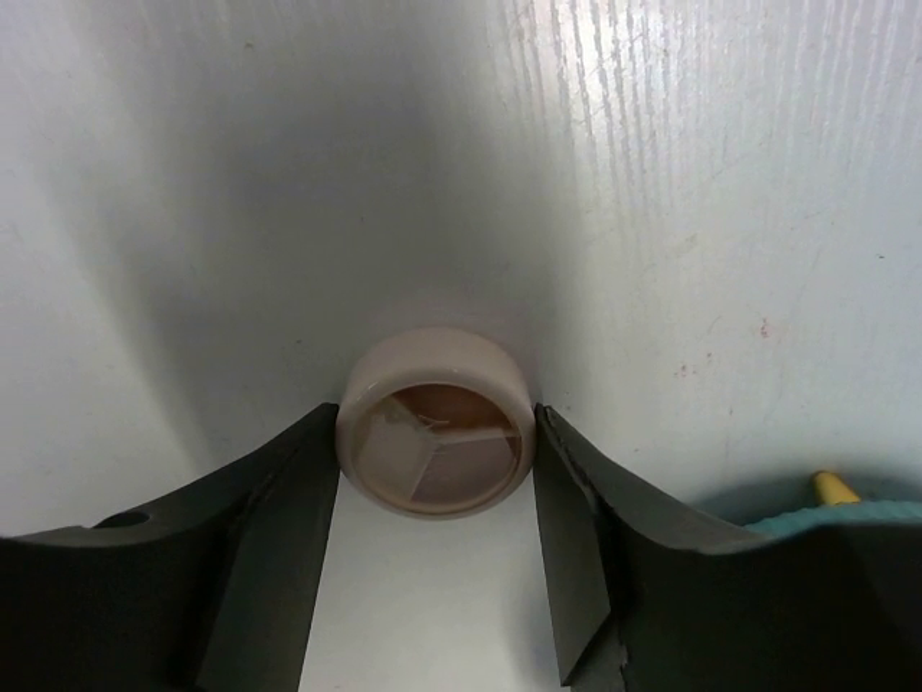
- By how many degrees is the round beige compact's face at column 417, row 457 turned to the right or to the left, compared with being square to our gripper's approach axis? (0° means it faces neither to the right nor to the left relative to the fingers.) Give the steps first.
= Normal (right, down, forward): x=0.04, y=0.28, z=-0.96
Fingers: x=0.01, y=-0.77, z=0.64
Result: 3° to the right
